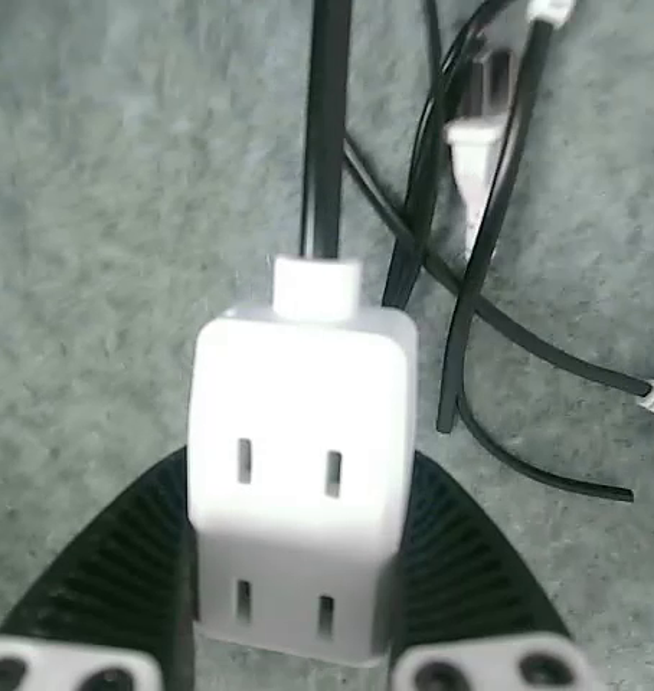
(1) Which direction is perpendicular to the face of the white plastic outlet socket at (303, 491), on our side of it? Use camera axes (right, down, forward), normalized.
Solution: (-0.14, 0.20, -0.97)
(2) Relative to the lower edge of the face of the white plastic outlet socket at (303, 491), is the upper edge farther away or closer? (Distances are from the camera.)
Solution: closer
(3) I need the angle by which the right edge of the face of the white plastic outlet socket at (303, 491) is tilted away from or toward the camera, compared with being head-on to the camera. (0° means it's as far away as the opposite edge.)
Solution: 11° toward the camera
